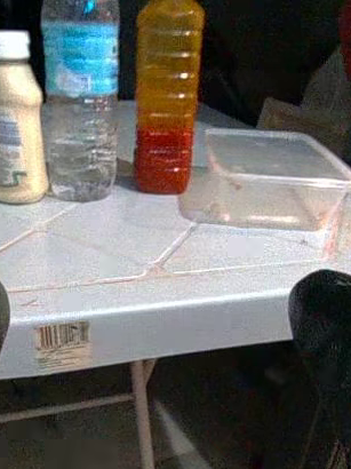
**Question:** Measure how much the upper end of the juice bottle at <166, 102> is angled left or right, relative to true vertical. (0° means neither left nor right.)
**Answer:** 0 deg

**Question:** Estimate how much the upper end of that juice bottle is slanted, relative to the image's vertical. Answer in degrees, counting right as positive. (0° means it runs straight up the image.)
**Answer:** 3

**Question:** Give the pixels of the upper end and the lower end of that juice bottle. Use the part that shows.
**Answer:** <172, 0> and <162, 193>

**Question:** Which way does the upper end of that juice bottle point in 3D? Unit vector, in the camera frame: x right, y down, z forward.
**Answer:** (0.06, -0.92, -0.39)

